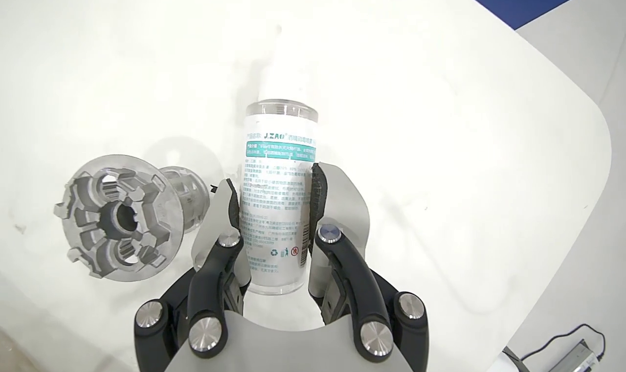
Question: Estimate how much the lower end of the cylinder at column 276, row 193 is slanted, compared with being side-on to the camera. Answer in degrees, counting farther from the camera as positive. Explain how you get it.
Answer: Ends: lower column 275, row 294; upper column 276, row 99
Axis, upper to lower (right, down, forward): (0.00, 1.00, 0.03)
Result: 4

